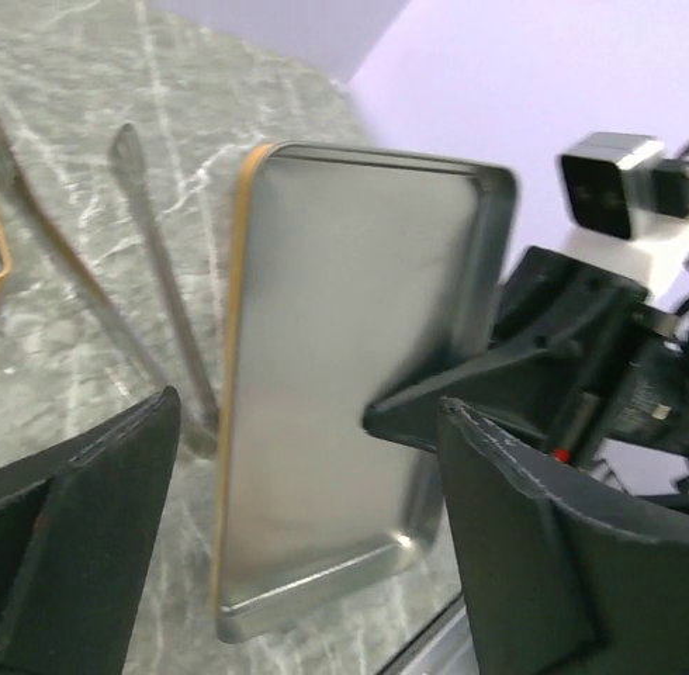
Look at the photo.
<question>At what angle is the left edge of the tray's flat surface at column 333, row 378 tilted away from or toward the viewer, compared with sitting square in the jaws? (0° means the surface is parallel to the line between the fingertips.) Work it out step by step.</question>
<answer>Normal (right, down, forward): [0.54, 0.37, -0.76]
Line between the fingertips: [1.00, 0.01, 0.02]
Result: Toward by 32°.</answer>
